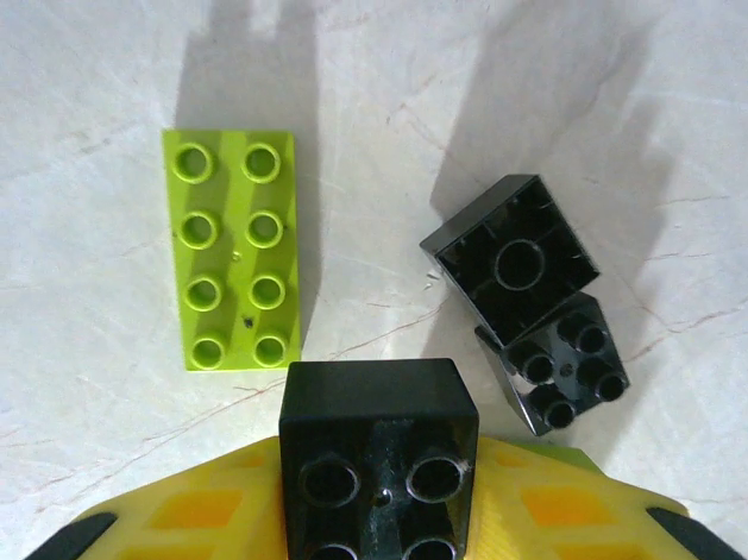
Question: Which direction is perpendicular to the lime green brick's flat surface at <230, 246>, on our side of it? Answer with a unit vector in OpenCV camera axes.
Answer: (0.16, 0.22, -0.96)

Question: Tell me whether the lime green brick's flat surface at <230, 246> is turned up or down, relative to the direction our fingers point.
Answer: up

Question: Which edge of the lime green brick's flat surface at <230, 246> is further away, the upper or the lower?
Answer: the lower edge

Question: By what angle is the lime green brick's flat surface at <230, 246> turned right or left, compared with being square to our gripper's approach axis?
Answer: 9 deg right

